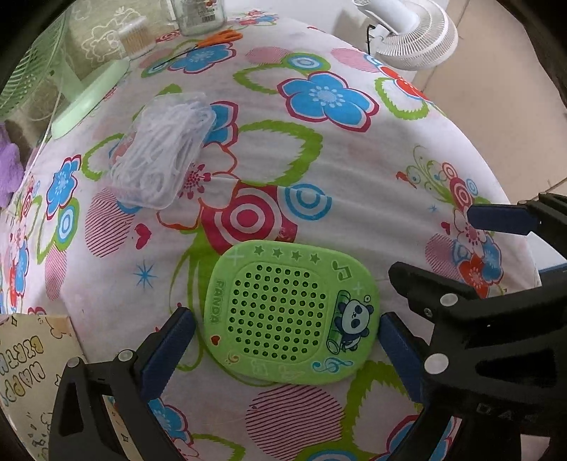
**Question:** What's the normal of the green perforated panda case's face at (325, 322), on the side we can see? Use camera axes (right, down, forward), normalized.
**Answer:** x=-0.01, y=-0.29, z=-0.96

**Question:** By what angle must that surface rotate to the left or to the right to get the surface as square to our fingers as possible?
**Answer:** Turn it 1 deg right.

